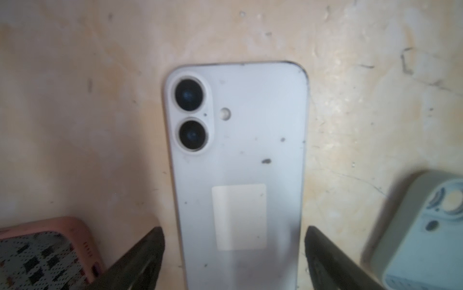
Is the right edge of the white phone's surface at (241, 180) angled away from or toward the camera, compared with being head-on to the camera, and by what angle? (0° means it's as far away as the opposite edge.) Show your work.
Normal (right, down, forward): x=-0.05, y=0.26, z=-0.96
Result: 0 deg

